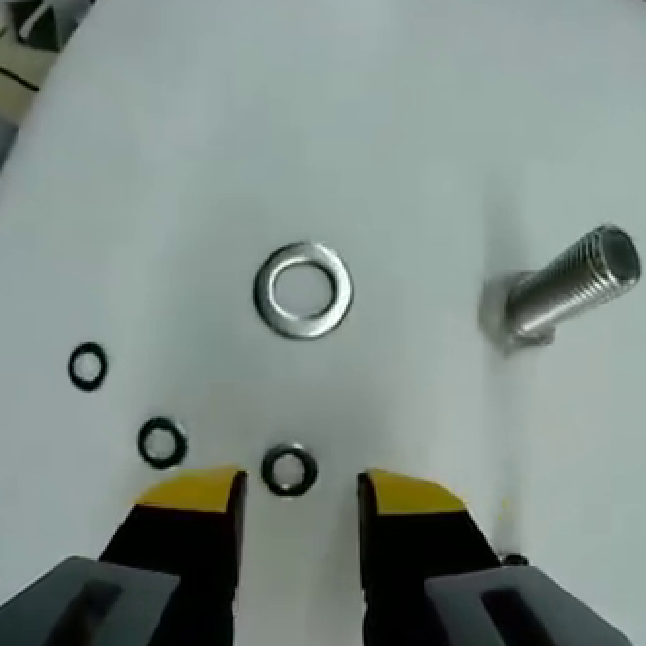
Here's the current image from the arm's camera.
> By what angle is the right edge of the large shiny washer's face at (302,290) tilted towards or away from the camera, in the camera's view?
0 deg
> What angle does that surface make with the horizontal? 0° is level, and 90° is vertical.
0 deg
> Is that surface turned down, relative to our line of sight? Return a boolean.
False
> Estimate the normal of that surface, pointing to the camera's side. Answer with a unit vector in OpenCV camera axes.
(0.04, -0.23, -0.97)
